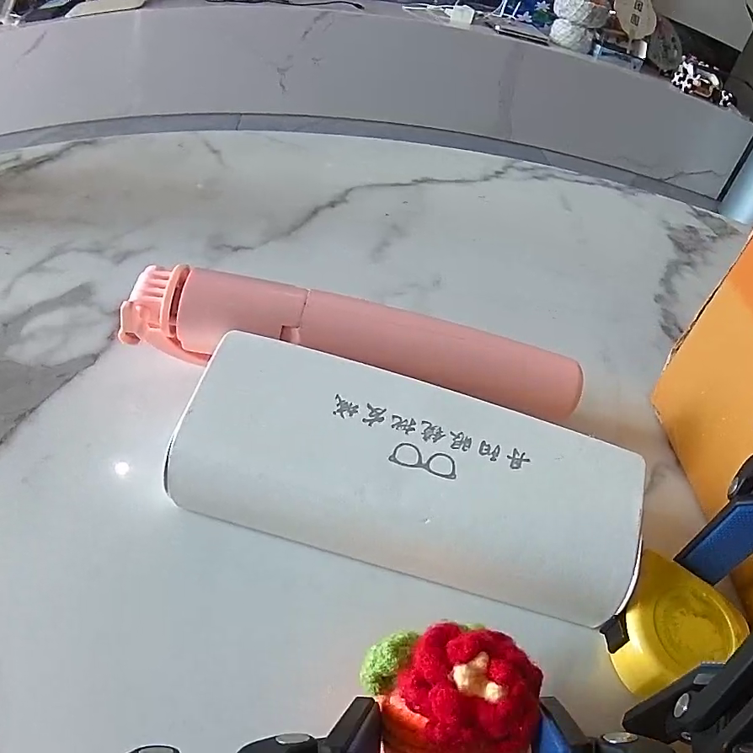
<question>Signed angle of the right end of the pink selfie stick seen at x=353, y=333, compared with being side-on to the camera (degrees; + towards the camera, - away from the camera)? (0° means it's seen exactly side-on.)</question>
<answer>-2</answer>
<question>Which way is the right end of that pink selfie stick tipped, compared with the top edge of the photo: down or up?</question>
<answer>down</answer>
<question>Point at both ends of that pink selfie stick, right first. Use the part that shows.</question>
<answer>x=580, y=392 and x=123, y=293</answer>
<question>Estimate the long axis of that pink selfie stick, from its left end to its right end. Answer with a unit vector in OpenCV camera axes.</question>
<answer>[0.97, 0.23, 0.09]</answer>
